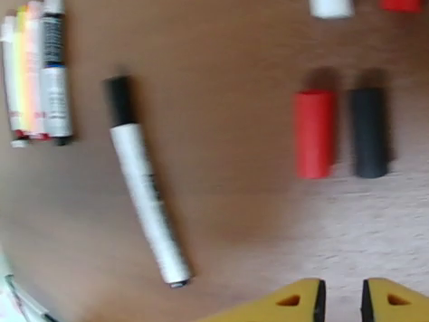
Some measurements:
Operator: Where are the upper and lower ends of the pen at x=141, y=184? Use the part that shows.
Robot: x=114, y=77 and x=181, y=286
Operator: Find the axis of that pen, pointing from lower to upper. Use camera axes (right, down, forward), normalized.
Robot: (-0.27, -0.95, -0.13)
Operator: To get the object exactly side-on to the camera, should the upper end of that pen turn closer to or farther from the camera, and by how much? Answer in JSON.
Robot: {"turn": "farther", "degrees": 8}
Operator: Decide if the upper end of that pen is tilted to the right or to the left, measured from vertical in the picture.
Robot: Left
